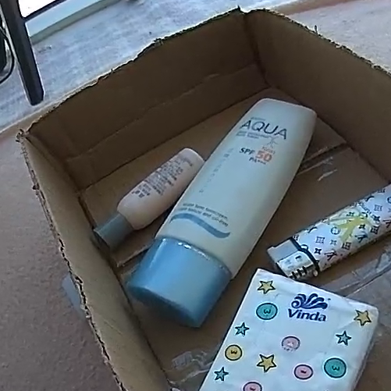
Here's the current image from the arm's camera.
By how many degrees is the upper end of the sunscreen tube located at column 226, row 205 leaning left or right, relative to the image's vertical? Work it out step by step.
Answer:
Ends: upper column 295, row 99; lower column 157, row 313
Result: 33° right
